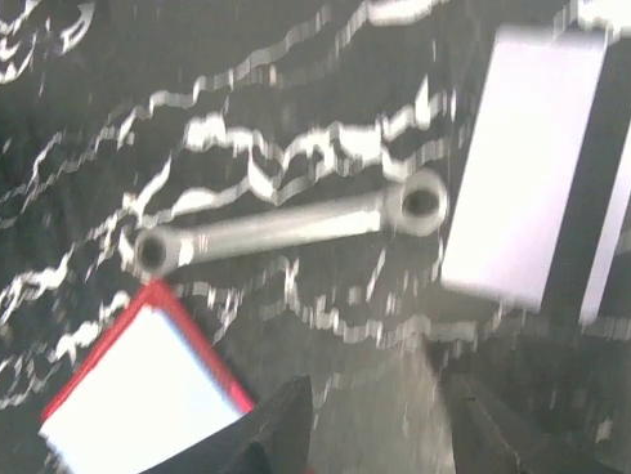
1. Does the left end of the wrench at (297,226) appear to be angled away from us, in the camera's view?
yes
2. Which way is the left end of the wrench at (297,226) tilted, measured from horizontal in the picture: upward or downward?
downward
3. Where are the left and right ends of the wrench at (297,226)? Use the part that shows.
(135,257) and (448,197)
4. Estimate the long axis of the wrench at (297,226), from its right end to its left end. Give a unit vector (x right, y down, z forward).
x=-0.87, y=0.16, z=0.46
